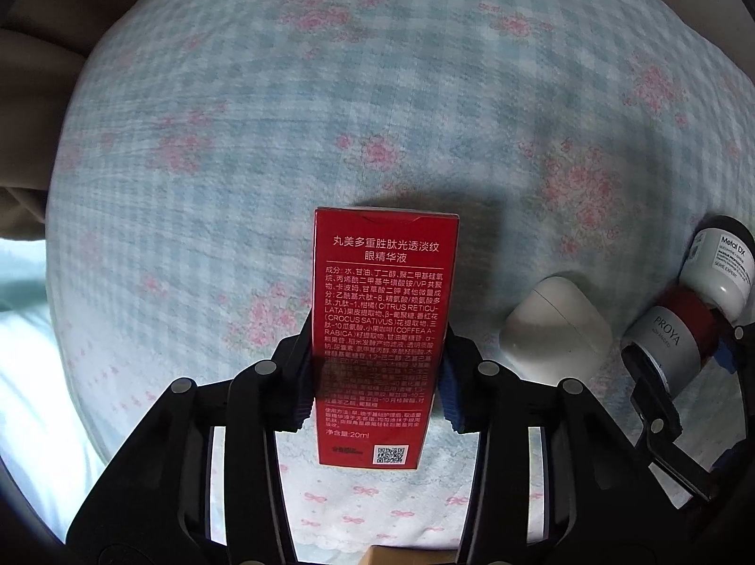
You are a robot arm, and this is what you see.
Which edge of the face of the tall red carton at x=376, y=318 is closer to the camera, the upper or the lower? the upper edge
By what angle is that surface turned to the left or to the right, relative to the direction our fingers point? 1 deg to the left
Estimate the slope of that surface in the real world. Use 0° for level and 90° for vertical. 10 deg
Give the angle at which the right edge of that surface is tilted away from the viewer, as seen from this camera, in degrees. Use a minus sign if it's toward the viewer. 0
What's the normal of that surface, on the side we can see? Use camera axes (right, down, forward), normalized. [0.00, 0.29, -0.96]
